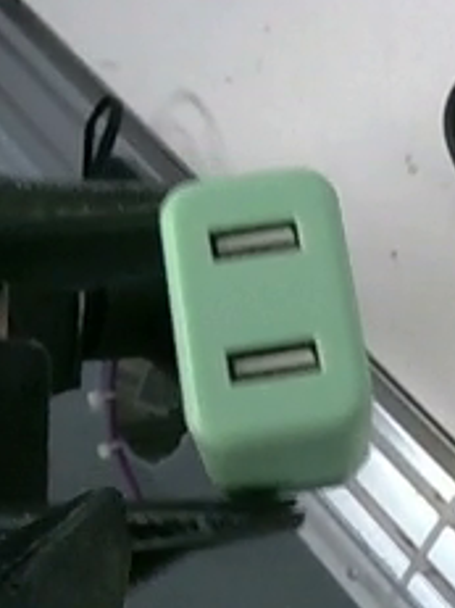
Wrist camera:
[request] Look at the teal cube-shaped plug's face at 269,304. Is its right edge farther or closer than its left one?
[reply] closer
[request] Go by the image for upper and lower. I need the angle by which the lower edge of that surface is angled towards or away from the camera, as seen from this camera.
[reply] 22 degrees towards
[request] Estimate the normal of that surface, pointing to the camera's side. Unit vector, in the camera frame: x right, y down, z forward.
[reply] x=-0.17, y=-0.37, z=-0.91
